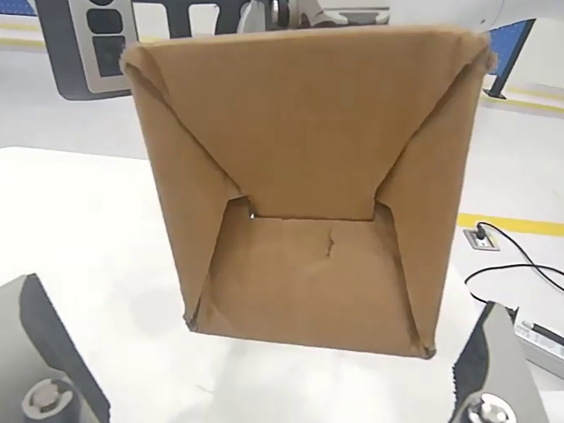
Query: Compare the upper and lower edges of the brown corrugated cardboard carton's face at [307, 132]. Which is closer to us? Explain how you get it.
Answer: Normal (right, down, forward): [-0.18, 0.66, -0.73]
Result: Upper
